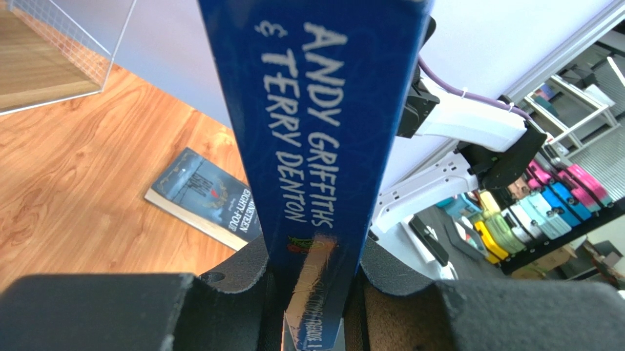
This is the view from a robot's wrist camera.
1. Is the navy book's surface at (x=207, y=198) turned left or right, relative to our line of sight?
right
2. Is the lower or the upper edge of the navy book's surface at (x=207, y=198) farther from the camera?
upper
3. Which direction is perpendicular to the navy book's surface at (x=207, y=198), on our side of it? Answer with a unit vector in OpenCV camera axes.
(0.62, -0.65, -0.44)
